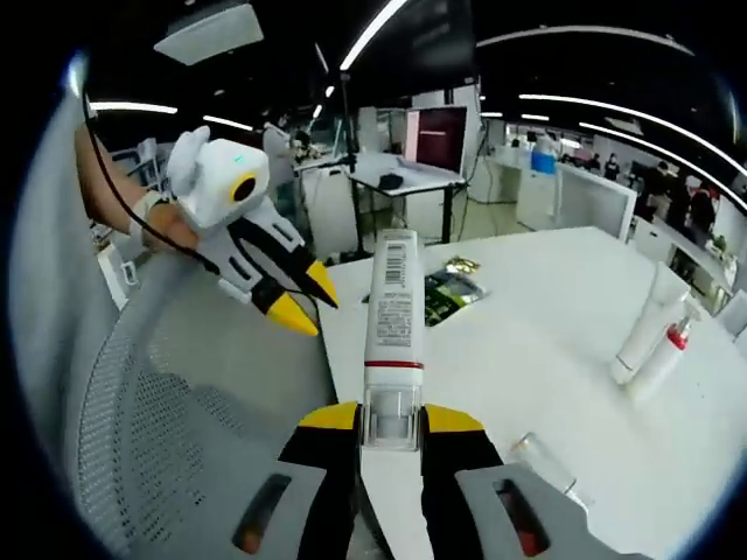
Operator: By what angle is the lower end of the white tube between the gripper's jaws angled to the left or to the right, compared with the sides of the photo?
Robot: 1 degree to the left.
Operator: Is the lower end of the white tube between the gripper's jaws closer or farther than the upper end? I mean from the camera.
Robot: Closer.
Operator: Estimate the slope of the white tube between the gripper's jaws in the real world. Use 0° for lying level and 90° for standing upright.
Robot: 27 degrees.
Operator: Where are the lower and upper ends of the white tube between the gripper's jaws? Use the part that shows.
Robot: [392, 449] and [397, 230]
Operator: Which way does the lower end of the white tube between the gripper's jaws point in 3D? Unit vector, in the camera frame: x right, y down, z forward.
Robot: [-0.06, 0.87, -0.49]
